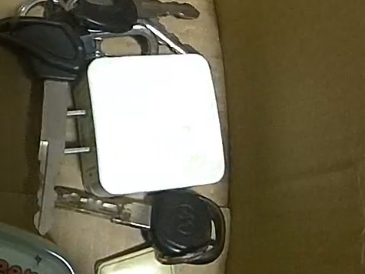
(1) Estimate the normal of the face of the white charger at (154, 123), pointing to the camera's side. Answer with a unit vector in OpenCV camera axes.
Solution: [0.44, -0.18, -0.88]
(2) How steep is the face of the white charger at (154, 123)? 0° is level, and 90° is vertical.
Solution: 5 degrees
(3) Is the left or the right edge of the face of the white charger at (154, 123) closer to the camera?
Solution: The left edge
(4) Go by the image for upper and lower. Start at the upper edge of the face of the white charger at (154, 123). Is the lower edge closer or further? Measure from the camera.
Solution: Closer
